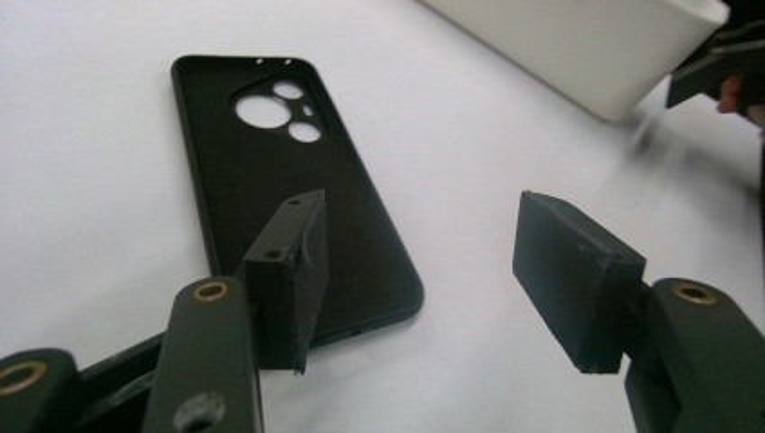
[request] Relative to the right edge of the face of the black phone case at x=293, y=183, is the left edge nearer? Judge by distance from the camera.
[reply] Yep
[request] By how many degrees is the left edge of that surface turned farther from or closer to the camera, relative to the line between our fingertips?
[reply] Closer by 16 degrees
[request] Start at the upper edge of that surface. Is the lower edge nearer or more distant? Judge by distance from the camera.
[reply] Nearer
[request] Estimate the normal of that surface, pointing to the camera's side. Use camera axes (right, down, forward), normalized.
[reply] [0.27, -0.61, -0.74]
